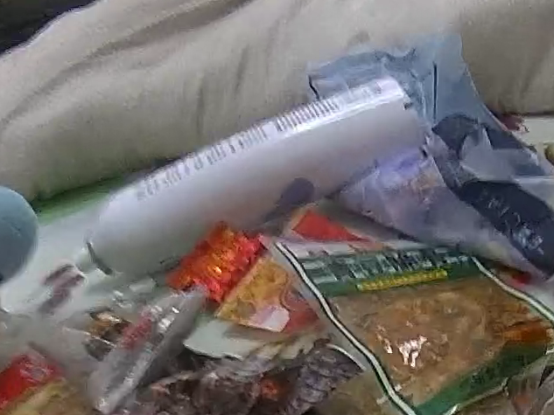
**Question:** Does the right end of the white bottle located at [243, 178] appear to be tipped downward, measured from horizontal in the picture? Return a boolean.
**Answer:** false

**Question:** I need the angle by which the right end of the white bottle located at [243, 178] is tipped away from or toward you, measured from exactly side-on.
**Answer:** 2° toward

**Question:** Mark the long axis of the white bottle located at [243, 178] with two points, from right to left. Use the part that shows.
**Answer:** [415, 107] and [77, 267]

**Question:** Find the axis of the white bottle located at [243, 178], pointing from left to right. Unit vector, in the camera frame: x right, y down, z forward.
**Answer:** (0.90, -0.44, 0.00)

